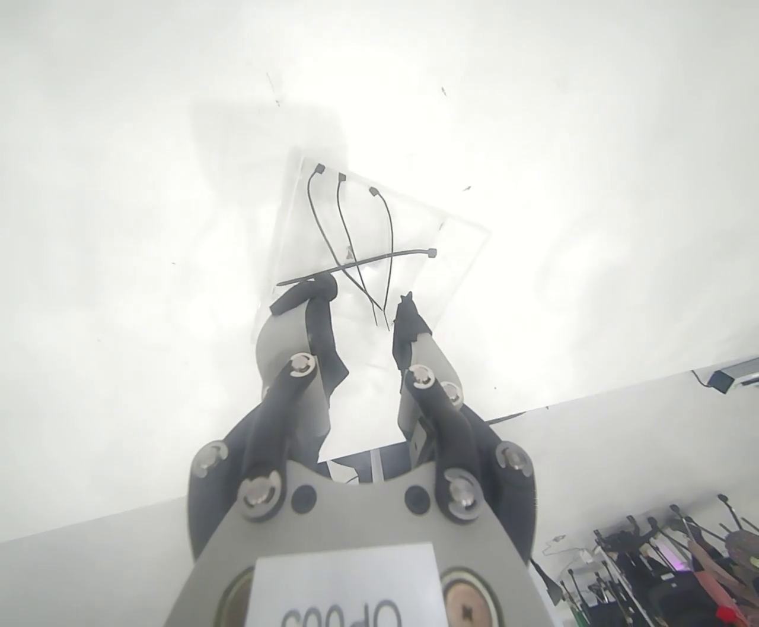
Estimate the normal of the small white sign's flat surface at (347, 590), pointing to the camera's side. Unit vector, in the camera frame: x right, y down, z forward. [0.03, -0.85, -0.52]
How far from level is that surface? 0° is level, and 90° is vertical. 89°
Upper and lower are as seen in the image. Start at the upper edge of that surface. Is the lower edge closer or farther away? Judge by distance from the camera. Closer
